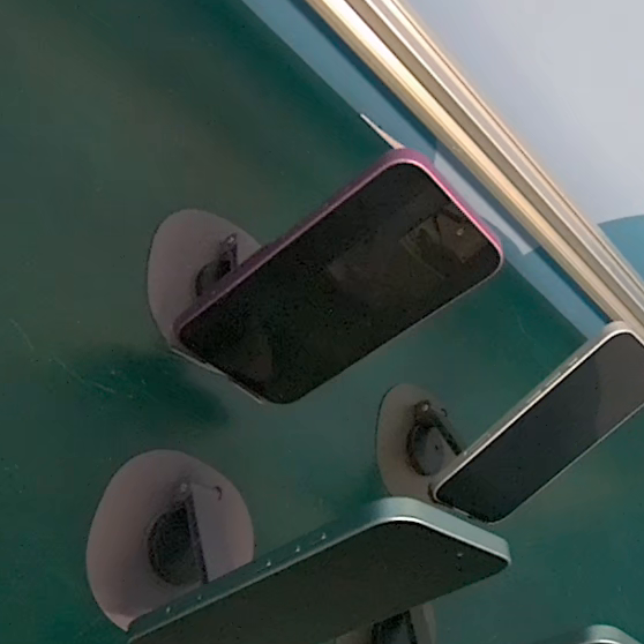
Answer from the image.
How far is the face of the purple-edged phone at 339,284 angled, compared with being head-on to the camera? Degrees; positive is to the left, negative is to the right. 5
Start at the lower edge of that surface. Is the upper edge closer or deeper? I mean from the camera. Closer
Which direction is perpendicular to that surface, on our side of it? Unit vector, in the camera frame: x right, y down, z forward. (-0.07, 0.70, -0.71)
